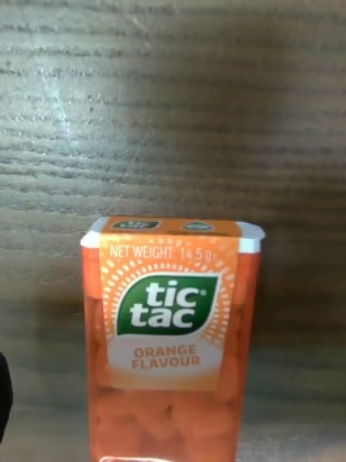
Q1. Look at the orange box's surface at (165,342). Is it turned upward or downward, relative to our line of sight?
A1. downward

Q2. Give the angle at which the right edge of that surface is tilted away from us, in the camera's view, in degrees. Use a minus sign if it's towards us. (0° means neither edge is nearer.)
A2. 0

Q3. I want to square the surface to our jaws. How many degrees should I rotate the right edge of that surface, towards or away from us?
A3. turn it towards us by 6 degrees

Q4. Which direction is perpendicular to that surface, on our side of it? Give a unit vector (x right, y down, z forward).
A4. x=0.01, y=0.24, z=-0.97

